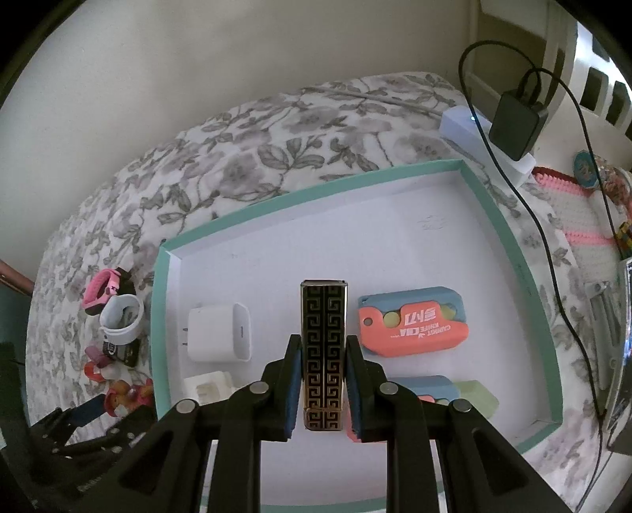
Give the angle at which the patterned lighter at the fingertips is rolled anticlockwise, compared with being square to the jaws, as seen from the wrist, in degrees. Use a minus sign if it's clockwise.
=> -1
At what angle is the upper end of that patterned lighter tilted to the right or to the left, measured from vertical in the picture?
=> 2 degrees right
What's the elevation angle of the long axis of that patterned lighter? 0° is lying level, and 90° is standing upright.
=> 22 degrees
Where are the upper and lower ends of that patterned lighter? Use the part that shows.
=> (324, 279) and (319, 431)
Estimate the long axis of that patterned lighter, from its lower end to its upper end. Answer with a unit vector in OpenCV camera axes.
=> x=0.03, y=-1.00, z=0.07
